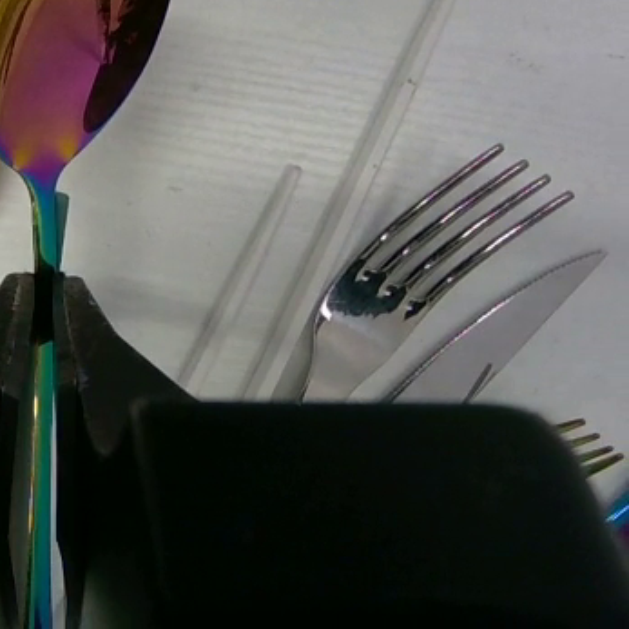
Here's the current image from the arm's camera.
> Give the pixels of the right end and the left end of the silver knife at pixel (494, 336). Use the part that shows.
(601, 250) and (397, 414)
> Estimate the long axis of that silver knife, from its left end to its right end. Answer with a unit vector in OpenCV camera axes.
(0.75, -0.66, 0.05)
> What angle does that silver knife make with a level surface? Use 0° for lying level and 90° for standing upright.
0°
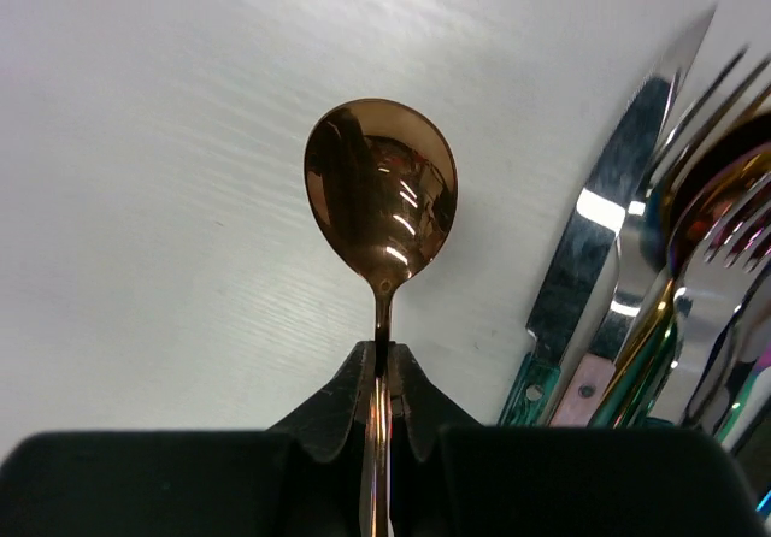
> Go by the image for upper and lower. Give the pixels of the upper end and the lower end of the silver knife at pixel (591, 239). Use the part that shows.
(692, 6) and (508, 429)
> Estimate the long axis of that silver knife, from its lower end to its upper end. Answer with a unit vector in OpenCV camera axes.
(0.30, -0.93, -0.22)
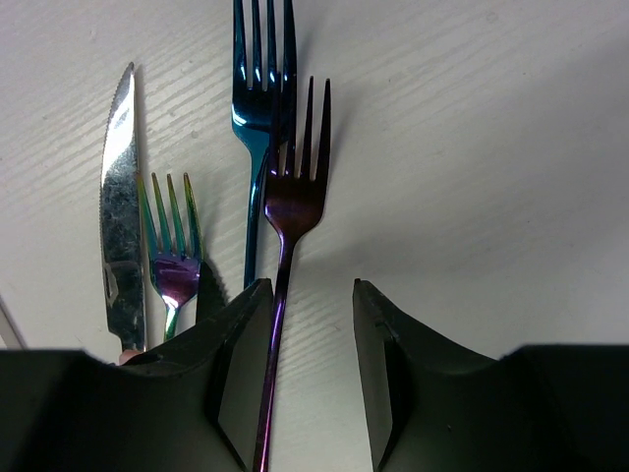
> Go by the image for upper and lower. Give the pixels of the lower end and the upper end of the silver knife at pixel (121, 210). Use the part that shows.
(124, 353) and (120, 60)
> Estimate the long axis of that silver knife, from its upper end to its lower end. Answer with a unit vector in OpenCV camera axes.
(-0.11, 0.96, 0.25)
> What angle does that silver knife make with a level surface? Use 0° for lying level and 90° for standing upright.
1°
